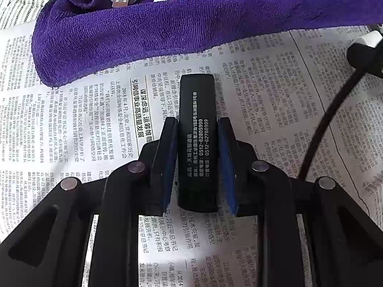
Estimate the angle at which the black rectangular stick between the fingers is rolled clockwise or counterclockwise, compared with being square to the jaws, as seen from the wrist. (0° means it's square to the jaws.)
CCW by 2 degrees
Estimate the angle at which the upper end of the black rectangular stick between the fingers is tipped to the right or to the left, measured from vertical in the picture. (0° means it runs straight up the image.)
left by 2 degrees
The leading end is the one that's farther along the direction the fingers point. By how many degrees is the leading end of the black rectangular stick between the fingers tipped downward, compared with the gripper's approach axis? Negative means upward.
-46
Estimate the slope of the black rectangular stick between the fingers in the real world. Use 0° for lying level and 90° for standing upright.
1 degree
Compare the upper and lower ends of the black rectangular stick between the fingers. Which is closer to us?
lower
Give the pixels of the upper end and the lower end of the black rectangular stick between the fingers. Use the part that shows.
column 195, row 73 and column 199, row 213
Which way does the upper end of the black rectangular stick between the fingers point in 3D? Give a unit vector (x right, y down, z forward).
[-0.02, -0.99, 0.16]
